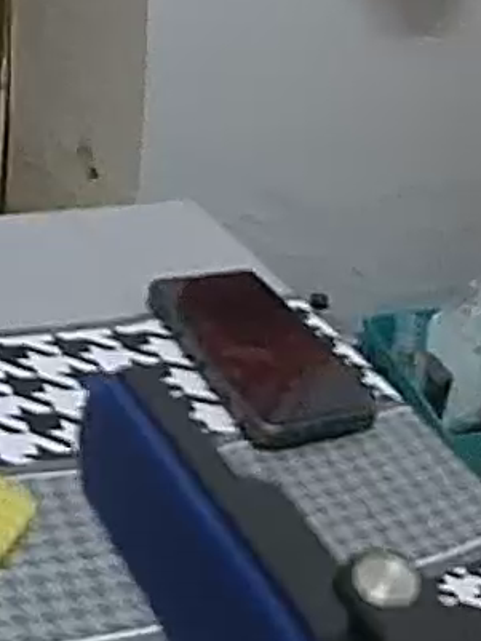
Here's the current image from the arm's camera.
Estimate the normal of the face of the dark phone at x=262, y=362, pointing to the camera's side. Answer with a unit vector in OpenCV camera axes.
(0.14, -0.87, -0.48)
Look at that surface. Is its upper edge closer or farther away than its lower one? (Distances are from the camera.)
Farther away
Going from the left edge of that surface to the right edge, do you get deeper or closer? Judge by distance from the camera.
Deeper
